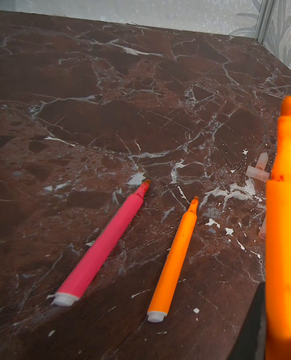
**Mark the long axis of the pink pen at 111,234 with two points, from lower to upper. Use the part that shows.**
60,305 and 149,180

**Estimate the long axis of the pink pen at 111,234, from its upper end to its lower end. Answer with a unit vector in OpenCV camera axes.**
x=-0.46, y=0.72, z=-0.53

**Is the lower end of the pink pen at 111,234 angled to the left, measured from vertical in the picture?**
yes

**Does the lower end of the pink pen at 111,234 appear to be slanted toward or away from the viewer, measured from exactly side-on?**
toward the viewer

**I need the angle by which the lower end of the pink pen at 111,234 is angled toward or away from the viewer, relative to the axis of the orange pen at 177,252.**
away from the viewer by 2 deg

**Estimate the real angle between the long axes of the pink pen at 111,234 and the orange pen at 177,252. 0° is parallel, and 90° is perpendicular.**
5 deg

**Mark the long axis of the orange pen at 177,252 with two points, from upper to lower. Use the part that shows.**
197,196 and 154,322

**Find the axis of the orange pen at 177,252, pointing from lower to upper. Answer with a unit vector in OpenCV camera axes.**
x=0.38, y=-0.74, z=0.56

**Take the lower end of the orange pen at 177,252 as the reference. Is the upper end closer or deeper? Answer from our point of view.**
deeper

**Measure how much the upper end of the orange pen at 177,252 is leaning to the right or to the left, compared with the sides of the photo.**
to the right by 19 deg

